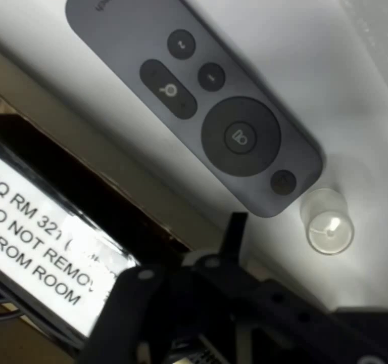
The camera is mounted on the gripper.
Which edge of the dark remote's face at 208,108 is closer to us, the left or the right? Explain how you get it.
Normal (right, down, forward): (-0.22, 0.23, -0.95)
Result: right
